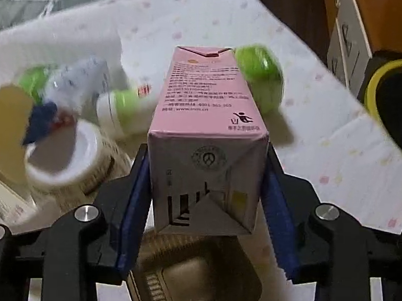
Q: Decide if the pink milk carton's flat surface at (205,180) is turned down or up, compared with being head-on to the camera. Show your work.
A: Normal (right, down, forward): x=0.02, y=0.52, z=-0.85
Result: down
